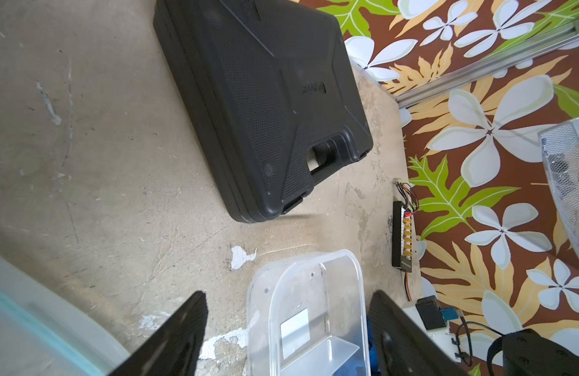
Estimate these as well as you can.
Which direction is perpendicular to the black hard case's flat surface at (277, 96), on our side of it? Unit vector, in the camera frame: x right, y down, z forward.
[0.68, -0.13, -0.72]
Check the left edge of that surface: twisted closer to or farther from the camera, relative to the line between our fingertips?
closer
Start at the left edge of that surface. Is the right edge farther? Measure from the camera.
yes
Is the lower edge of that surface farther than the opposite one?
no
